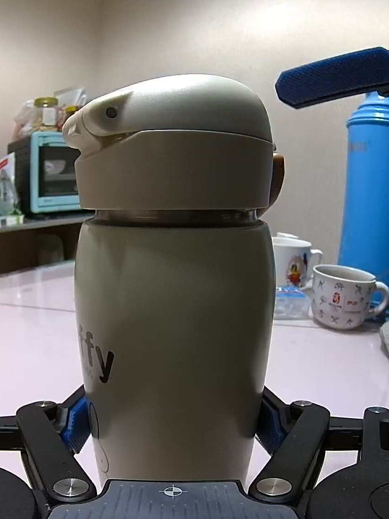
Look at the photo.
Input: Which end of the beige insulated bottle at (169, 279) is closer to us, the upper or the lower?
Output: Upper
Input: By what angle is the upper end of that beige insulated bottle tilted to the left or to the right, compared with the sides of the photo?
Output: Left by 4 degrees
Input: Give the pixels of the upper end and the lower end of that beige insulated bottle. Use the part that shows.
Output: (157, 76) and (183, 484)
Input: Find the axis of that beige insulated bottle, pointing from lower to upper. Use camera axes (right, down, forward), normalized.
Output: x=-0.05, y=-0.99, z=-0.16
